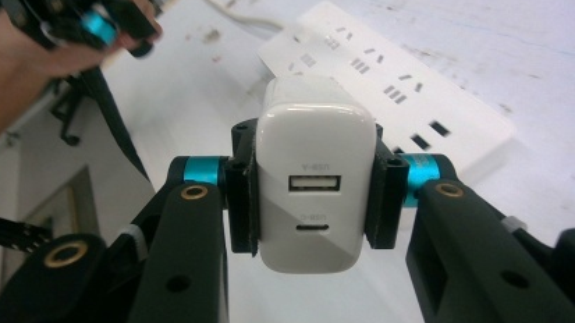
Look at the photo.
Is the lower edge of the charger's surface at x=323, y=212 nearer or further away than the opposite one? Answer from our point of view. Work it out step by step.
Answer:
Normal (right, down, forward): x=0.00, y=0.36, z=-0.93
Result: Further away
